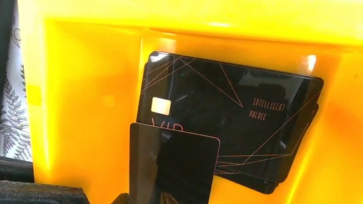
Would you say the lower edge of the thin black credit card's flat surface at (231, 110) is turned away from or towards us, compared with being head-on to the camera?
away from us
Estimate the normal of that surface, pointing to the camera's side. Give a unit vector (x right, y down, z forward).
[-0.22, 0.20, -0.96]
